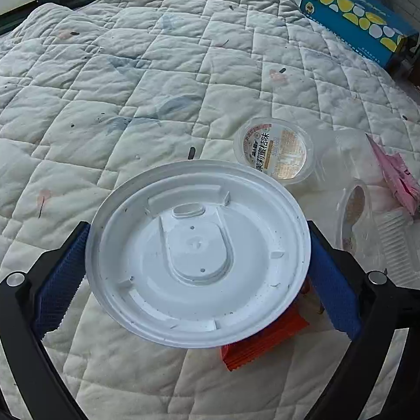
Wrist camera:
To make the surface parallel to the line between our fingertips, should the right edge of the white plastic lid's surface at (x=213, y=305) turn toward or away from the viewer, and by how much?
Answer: Turn it away from the viewer by 5°.
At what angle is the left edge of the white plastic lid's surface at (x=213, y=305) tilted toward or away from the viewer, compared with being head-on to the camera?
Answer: 0°.
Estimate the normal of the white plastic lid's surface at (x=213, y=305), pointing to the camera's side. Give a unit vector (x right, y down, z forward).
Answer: (-0.02, -0.46, -0.89)
